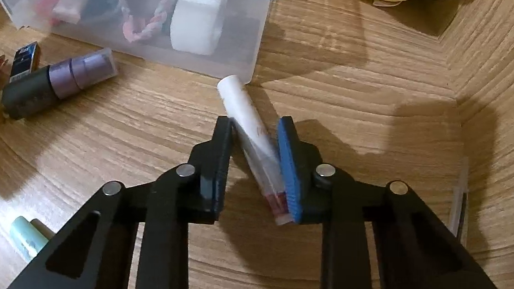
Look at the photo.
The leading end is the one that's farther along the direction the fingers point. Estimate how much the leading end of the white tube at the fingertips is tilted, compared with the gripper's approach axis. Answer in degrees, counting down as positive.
-39
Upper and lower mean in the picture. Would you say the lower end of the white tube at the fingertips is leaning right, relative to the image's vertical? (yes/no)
Yes
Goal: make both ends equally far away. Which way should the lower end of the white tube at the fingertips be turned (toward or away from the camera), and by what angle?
Turn it 17 degrees away from the camera
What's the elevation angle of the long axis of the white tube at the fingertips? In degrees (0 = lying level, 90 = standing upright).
1 degree
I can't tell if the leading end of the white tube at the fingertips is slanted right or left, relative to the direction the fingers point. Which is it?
Left
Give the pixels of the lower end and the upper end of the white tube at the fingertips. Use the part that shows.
(287, 222) and (229, 76)
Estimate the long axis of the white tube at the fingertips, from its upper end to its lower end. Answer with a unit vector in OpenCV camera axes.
(0.35, 0.89, -0.28)
